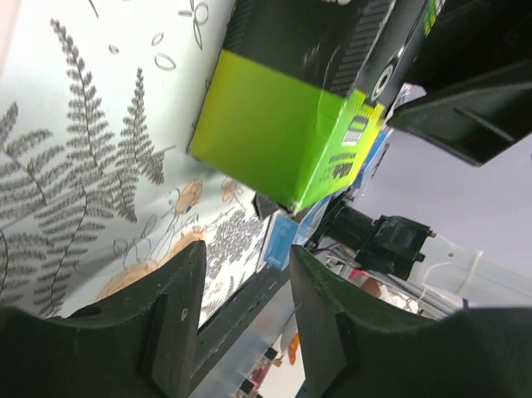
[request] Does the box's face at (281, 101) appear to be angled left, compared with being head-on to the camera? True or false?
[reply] true
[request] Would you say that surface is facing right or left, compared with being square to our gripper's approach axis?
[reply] left
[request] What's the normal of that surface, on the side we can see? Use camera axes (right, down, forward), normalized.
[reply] (-0.40, 0.21, -0.89)
